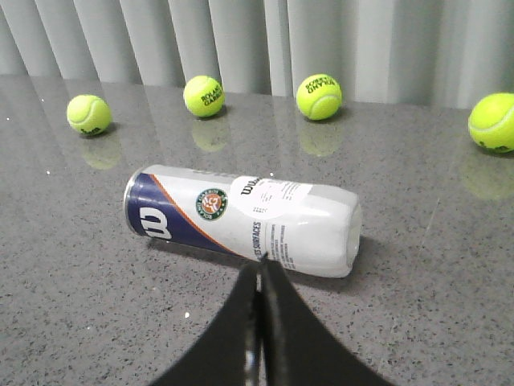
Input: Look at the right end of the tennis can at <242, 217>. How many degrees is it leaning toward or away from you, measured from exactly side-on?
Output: Toward me by 28 deg.
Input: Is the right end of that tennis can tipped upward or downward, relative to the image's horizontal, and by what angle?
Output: Downward by 11 deg.
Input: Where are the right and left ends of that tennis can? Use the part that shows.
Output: <359, 241> and <124, 194>
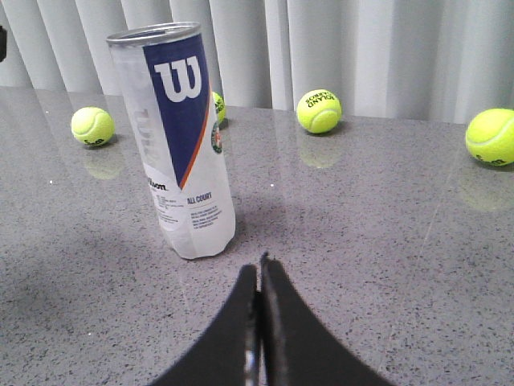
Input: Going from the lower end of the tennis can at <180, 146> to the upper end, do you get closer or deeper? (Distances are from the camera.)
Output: Closer.
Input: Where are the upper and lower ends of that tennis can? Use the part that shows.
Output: <152, 25> and <206, 257>
